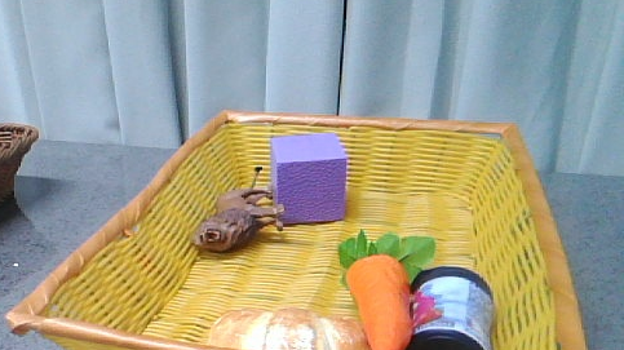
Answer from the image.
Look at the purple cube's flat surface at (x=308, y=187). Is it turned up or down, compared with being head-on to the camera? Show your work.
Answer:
Normal (right, down, forward): [0.18, 0.44, -0.88]
Result: down
